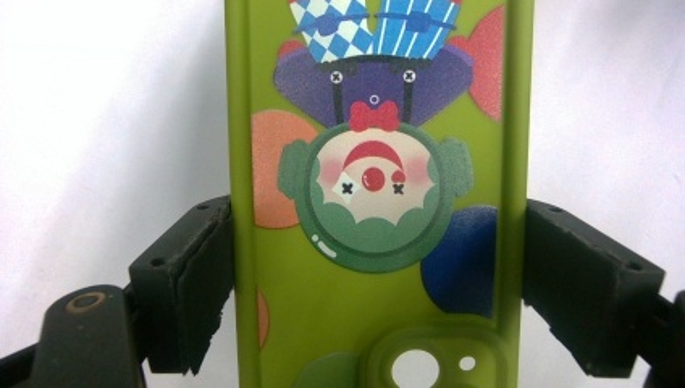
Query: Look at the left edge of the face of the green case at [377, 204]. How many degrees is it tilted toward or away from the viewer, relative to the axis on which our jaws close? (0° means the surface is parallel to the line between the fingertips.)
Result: 1 deg away
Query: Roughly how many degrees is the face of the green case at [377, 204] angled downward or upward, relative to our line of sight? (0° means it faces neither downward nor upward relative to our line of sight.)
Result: 6 deg down
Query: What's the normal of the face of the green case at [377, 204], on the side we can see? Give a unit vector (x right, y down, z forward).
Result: (-0.02, 0.08, -1.00)
